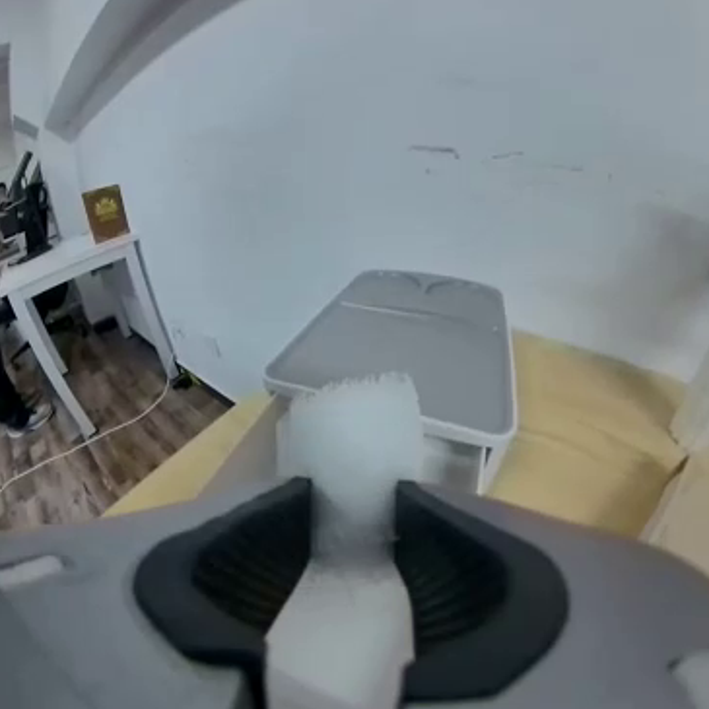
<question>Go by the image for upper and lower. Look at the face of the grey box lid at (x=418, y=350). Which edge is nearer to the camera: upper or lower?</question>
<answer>the lower edge</answer>
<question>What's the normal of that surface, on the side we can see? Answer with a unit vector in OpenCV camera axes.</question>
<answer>(-0.06, -0.78, -0.63)</answer>
